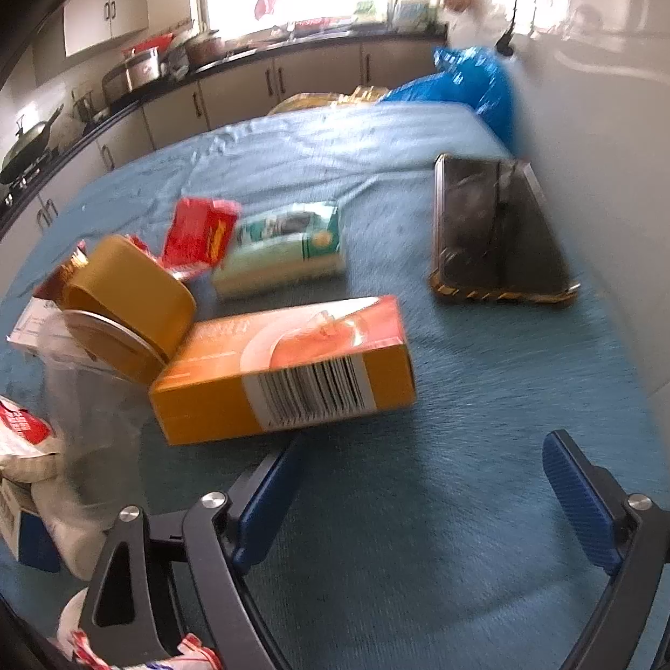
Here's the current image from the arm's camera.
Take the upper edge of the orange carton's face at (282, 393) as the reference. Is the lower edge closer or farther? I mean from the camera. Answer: farther
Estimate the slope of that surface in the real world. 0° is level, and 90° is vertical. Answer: 48 degrees
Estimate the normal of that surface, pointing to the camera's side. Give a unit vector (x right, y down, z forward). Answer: x=-0.04, y=0.20, z=-0.98
